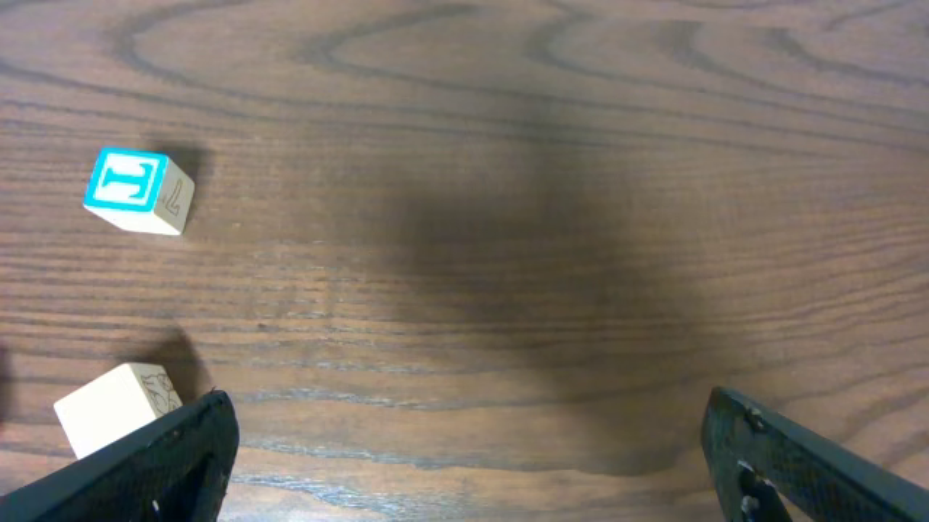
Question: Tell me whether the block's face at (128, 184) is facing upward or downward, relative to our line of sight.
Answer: Upward.

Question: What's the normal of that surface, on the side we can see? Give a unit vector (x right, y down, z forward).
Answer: [0.14, -0.32, -0.94]

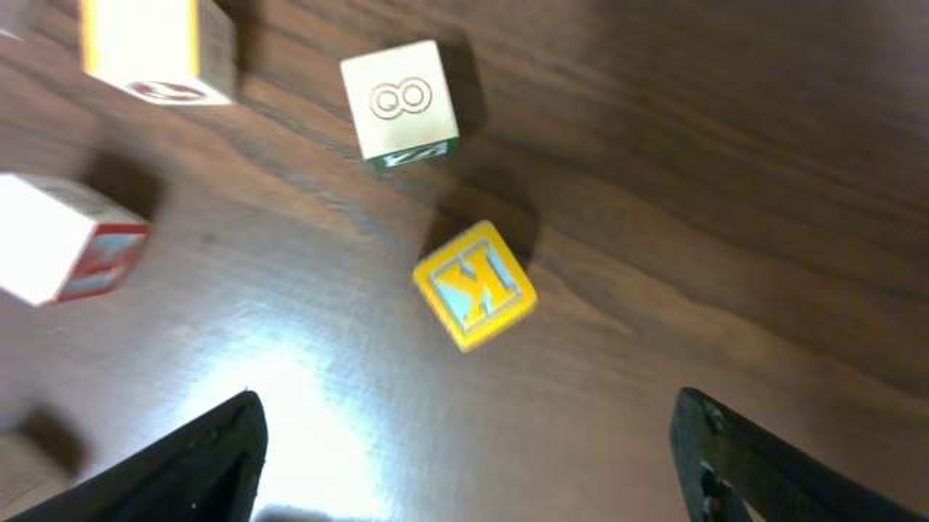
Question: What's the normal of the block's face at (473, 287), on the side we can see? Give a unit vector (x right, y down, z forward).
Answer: [0.08, 0.06, -1.00]

